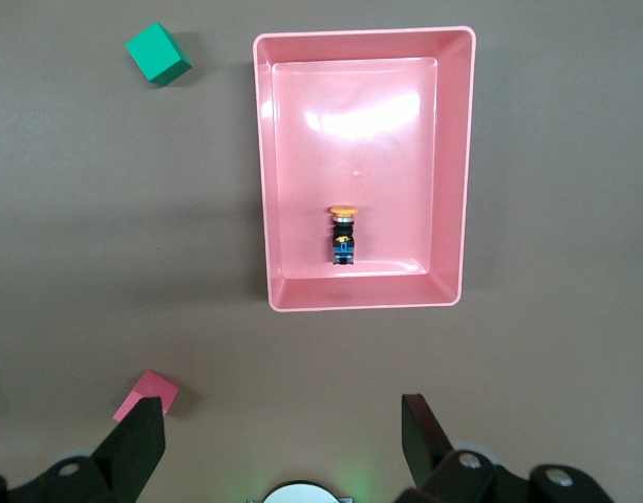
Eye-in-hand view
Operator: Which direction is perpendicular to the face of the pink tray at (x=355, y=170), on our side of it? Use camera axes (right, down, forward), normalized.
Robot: [0.02, 0.26, -0.97]
